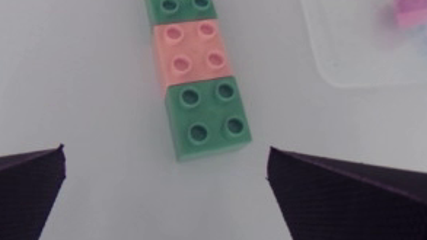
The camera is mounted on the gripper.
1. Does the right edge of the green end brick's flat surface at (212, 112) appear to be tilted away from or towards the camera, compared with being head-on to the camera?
away
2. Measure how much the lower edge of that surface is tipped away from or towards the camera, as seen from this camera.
towards by 15°
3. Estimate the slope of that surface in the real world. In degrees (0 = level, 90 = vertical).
3°
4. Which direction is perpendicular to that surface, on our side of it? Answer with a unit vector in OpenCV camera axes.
[0.17, -0.24, -0.96]
